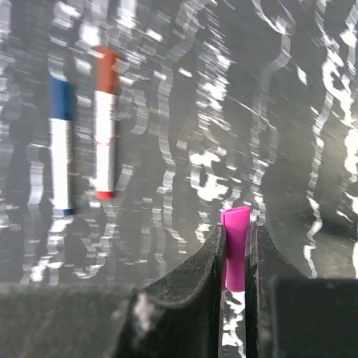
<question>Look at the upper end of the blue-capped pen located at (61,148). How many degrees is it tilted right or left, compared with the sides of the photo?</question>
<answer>0°</answer>
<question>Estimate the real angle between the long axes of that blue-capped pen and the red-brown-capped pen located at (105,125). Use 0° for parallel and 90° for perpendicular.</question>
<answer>2°</answer>
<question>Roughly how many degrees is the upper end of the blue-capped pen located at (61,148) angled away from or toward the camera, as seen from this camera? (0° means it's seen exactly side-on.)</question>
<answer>3° toward</answer>
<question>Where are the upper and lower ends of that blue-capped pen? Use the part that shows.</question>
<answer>(60,78) and (61,216)</answer>
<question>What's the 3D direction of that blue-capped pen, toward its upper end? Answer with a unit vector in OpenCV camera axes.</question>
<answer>(0.05, -0.99, -0.12)</answer>
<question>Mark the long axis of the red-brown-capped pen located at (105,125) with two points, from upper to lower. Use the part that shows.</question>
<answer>(107,47) and (103,198)</answer>
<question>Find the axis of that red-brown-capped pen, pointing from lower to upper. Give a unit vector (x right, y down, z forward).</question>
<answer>(0.05, -1.00, -0.08)</answer>
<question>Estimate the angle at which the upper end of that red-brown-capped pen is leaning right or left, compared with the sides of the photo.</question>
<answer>1° right</answer>
